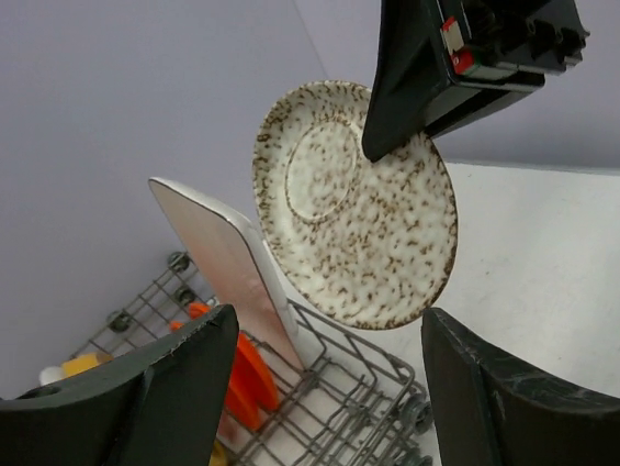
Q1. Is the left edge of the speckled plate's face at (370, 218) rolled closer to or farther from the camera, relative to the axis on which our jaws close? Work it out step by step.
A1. Normal (right, down, forward): (-0.76, -0.17, -0.63)
Line between the fingertips: (1.00, 0.00, -0.09)
Result: Farther

